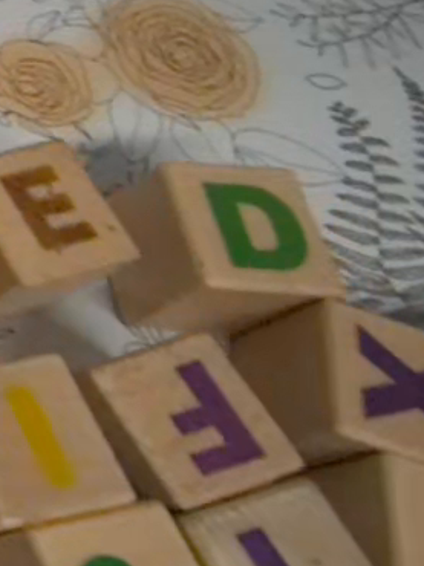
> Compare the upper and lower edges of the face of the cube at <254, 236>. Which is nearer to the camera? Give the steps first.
Normal (right, down, forward): x=0.55, y=-0.38, z=-0.74
Result: the lower edge
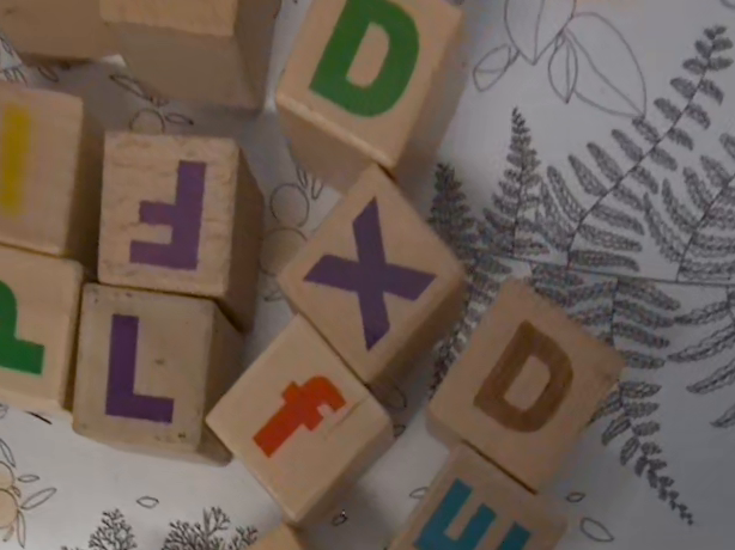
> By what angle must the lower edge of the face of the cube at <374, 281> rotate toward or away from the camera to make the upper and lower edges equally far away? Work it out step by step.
Normal (right, down, forward): x=-0.06, y=-0.29, z=-0.95
Result: turn it away from the camera by 17 degrees
